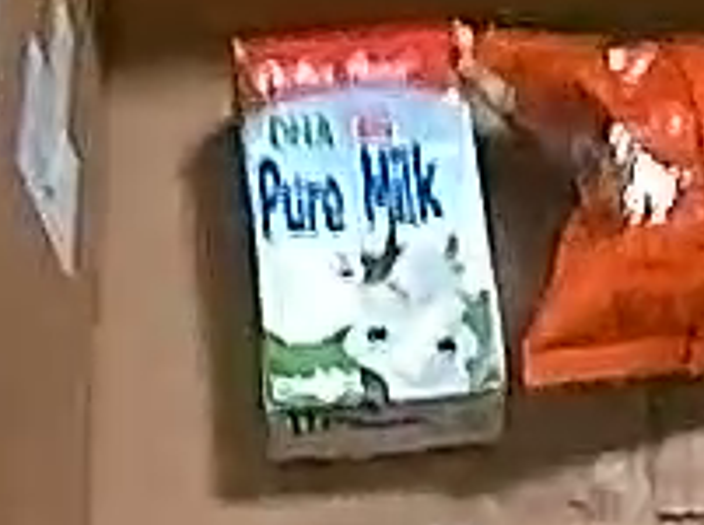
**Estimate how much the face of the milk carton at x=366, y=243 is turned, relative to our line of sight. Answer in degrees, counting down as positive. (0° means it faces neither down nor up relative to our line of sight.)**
-26

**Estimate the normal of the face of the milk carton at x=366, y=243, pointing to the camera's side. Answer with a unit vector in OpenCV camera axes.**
(-0.03, -0.42, -0.90)

